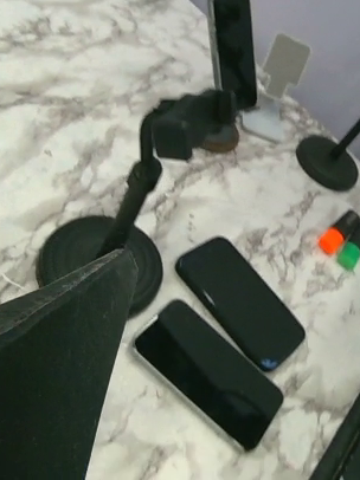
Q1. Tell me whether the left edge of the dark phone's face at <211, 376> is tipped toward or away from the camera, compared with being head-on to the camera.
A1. Toward the camera

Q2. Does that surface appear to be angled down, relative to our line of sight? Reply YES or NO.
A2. NO

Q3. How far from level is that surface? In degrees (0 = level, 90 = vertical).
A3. 1 degree

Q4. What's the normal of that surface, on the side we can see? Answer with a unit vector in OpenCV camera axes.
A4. [0.33, -0.54, -0.77]

